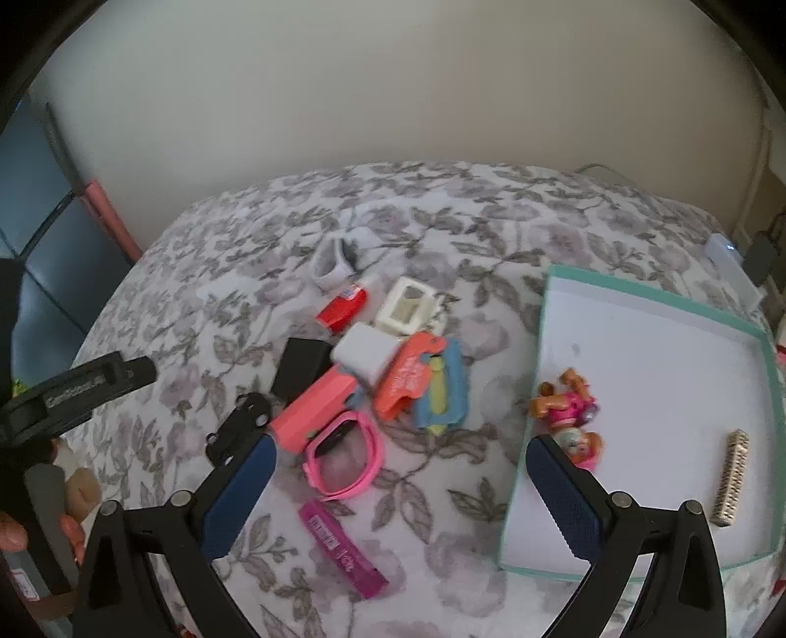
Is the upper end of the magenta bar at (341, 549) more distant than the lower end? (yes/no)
yes
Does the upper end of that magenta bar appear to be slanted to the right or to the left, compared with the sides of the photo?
to the left
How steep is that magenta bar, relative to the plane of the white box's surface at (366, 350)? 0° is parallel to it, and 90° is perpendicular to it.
3 deg
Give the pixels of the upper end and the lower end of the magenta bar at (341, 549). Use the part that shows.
(307, 502) and (379, 594)
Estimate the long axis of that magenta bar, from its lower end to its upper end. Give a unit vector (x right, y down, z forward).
[-0.63, -0.49, 0.60]
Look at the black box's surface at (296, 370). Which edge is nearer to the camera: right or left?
the right edge
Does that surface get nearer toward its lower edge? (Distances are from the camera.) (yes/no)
yes
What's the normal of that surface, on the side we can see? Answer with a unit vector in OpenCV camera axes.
[-0.25, -0.54, -0.80]
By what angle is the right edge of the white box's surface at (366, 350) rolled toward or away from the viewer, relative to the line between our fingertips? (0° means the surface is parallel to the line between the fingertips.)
10 deg toward the viewer
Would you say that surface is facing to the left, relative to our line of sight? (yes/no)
yes
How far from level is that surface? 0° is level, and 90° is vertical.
2 deg
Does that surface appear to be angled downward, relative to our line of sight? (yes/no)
no
